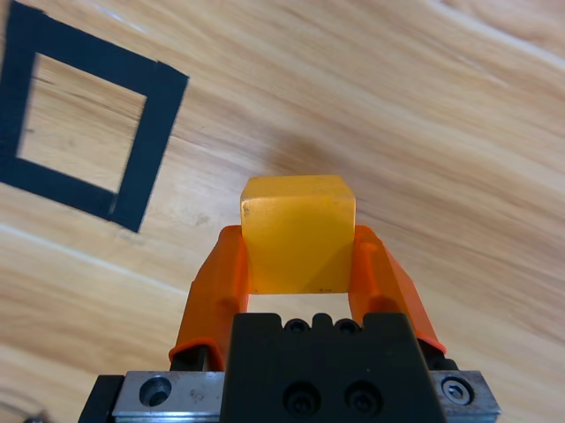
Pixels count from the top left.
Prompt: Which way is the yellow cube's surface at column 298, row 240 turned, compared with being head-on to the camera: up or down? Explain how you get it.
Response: Normal (right, down, forward): [-0.03, 0.36, -0.93]
Result: Down.

